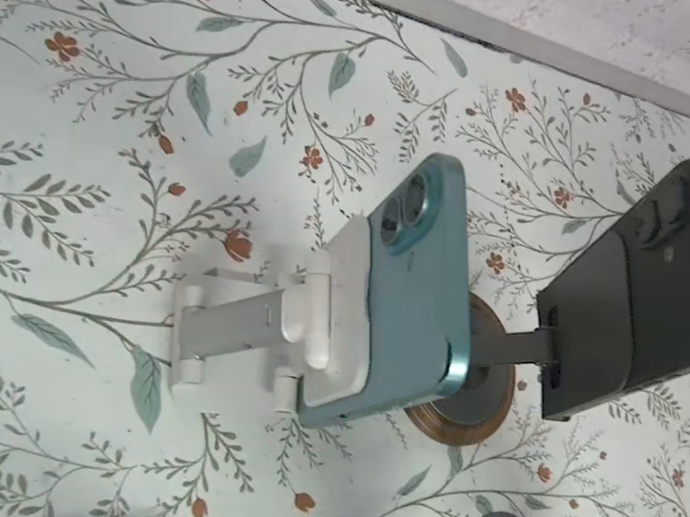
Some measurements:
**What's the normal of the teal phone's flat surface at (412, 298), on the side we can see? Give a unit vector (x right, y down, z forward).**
[-0.93, -0.13, -0.36]

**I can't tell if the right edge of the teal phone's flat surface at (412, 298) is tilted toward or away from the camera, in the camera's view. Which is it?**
Toward the camera

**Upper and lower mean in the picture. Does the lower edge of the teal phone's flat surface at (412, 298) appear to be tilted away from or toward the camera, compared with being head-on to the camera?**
Toward the camera

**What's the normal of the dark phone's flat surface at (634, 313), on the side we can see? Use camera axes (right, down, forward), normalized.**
[-1.00, -0.05, -0.07]

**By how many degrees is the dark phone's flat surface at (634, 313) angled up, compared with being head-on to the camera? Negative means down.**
7

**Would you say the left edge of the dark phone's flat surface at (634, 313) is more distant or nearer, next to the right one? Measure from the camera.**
More distant

